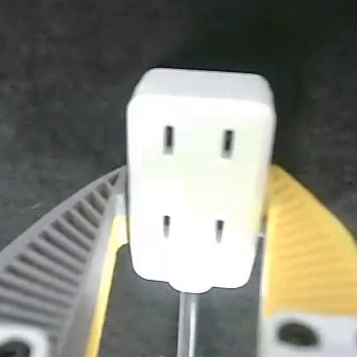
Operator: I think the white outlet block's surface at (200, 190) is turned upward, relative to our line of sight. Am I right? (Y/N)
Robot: N
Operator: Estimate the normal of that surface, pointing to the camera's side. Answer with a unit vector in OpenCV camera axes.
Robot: [-0.14, 0.55, -0.83]
